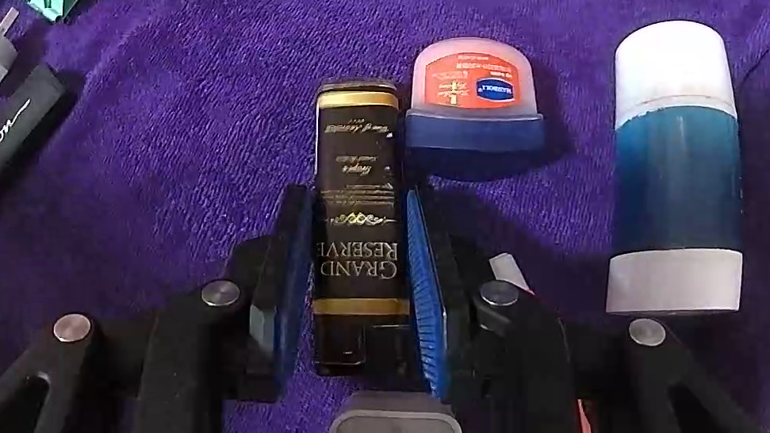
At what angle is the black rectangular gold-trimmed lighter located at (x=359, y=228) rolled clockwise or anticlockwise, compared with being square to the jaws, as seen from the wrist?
anticlockwise by 4 degrees
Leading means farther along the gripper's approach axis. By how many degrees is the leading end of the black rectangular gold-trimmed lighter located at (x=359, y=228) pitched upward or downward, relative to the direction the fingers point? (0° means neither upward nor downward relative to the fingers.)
up by 48 degrees
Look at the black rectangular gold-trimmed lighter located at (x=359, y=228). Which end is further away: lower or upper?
upper
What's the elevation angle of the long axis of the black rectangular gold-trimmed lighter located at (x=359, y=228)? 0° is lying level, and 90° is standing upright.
0 degrees
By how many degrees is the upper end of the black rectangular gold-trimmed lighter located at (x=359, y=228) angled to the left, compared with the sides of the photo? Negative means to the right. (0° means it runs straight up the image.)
3
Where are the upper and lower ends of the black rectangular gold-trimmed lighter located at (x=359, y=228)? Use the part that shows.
(x=352, y=80) and (x=366, y=374)
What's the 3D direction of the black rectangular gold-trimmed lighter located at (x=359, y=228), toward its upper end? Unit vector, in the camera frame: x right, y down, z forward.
x=-0.06, y=-0.98, z=0.18
